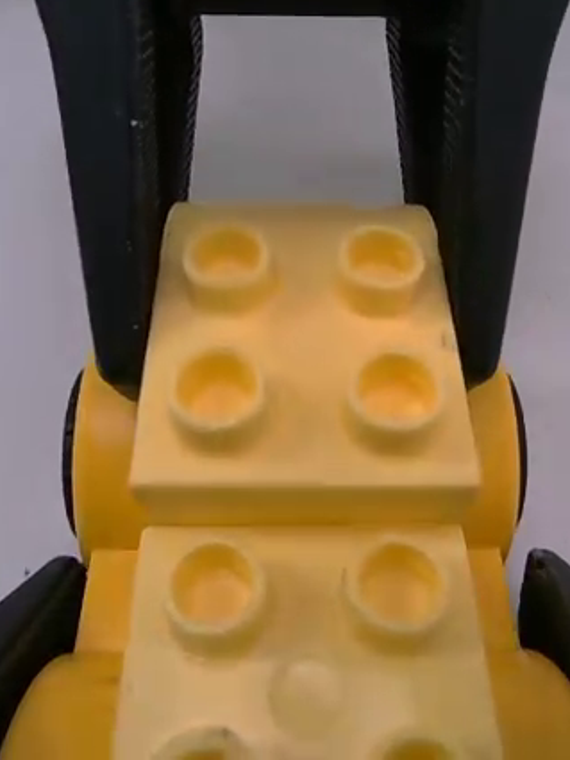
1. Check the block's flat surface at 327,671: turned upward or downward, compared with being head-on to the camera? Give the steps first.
Normal (right, down, forward): [-0.02, -0.52, -0.85]
Result: Upward
